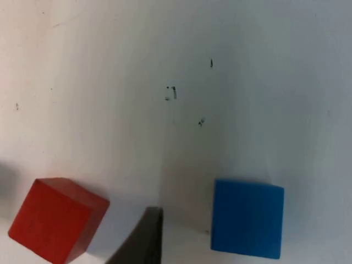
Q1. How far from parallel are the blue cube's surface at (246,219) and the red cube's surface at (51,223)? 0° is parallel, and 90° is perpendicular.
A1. 2°

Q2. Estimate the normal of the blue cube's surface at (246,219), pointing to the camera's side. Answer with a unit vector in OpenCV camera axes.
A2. x=-0.11, y=-0.12, z=-0.99

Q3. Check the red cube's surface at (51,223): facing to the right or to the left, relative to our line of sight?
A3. To the left

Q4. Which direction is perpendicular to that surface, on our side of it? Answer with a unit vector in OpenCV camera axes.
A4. x=-0.08, y=-0.11, z=-0.99

